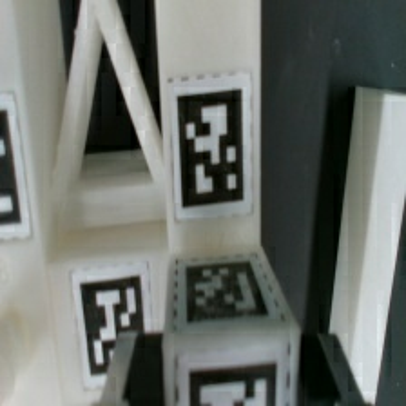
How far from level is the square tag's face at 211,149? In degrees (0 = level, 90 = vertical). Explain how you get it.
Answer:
Normal (right, down, forward): [-0.01, 0.20, -0.98]
Up: [0.03, 0.29, -0.96]
Result: 6 degrees
